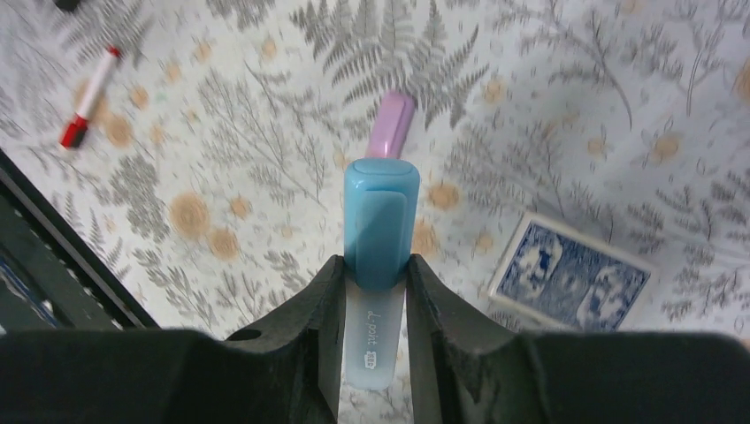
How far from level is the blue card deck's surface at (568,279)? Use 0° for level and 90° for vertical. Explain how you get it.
Normal (right, down, forward): [-0.26, 0.10, -0.96]
Up: [-0.26, 0.11, -0.96]
Result: 0 deg.
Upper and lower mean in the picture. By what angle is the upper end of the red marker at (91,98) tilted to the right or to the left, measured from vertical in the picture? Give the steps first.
Ends: upper (114,47); lower (67,148)
Result: Right by 25 deg.
